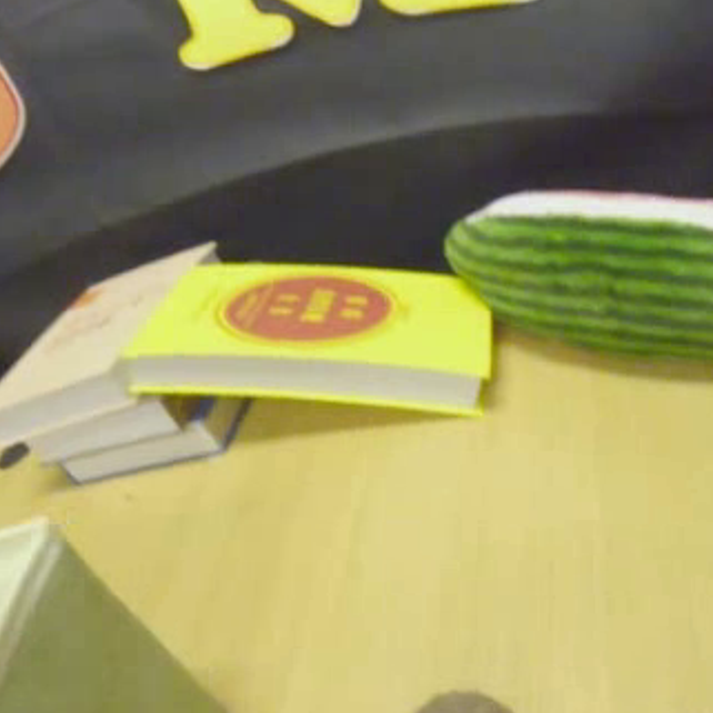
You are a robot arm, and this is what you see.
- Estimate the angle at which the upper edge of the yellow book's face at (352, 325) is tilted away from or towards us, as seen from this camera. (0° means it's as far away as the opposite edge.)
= 56° away.
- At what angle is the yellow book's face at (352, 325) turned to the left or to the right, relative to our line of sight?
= 3° right.
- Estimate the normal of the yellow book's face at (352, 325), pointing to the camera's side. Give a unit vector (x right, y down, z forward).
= [0.04, -0.80, -0.60]
